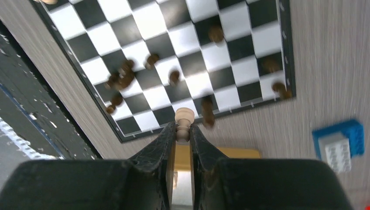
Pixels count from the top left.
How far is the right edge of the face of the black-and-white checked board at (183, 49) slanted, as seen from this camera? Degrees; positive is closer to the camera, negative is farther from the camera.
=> 3
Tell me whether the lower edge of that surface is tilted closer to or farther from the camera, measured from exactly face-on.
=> farther
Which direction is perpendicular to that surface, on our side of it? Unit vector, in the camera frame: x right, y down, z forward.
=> x=-0.04, y=0.49, z=-0.87
